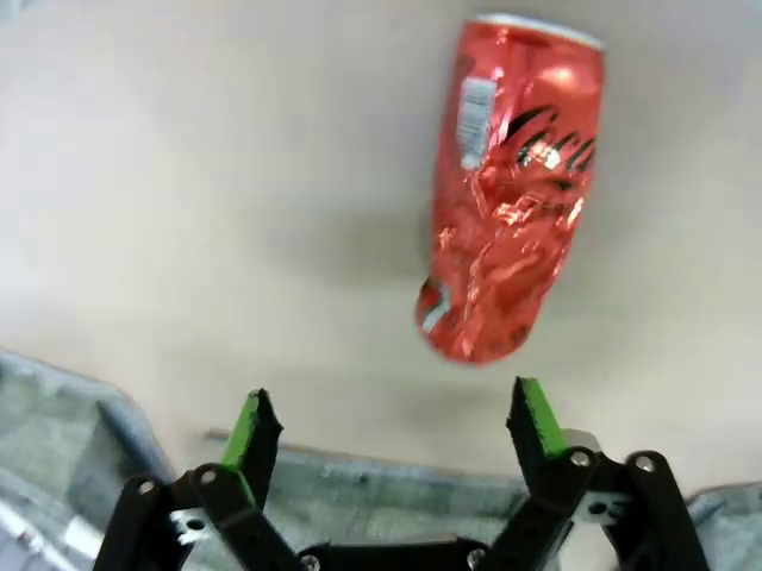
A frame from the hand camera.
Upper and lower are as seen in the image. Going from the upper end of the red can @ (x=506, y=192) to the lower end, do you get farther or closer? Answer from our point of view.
Farther
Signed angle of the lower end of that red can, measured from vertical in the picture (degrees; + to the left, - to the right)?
11
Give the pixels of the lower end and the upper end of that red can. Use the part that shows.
(x=466, y=364) and (x=534, y=18)
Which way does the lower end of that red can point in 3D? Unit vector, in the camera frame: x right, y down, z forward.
[-0.10, 0.88, 0.46]
